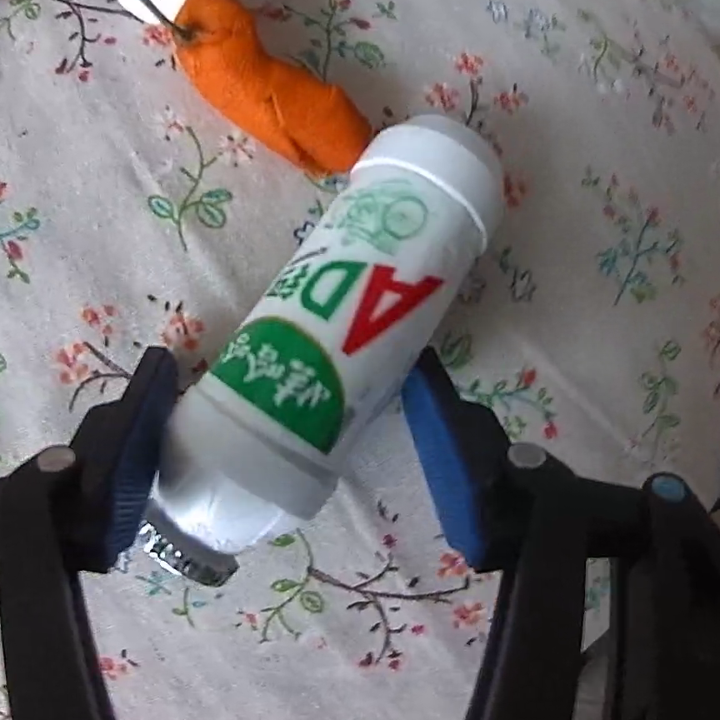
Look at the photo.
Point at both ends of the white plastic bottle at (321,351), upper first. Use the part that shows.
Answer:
(463,124) and (164,565)
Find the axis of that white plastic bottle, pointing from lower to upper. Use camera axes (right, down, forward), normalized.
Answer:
(0.53, -0.83, 0.19)
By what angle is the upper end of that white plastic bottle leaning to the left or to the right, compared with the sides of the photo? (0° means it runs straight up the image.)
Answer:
34° to the right
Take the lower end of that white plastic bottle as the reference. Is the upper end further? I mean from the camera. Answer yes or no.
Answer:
yes
